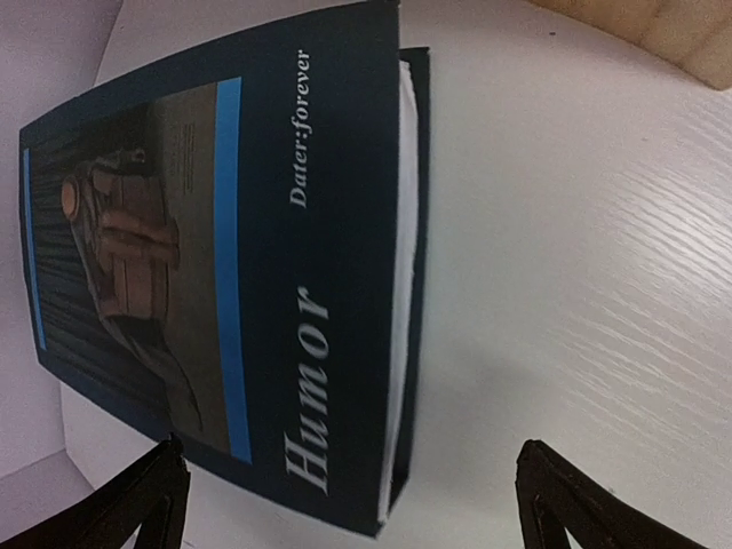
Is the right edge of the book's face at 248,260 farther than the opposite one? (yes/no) No.
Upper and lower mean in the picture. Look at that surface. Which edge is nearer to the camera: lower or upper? Upper.
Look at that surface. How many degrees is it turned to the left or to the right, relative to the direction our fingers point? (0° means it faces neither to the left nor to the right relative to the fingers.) 24° left.
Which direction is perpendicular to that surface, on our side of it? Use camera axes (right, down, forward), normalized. [-0.37, 0.17, -0.91]
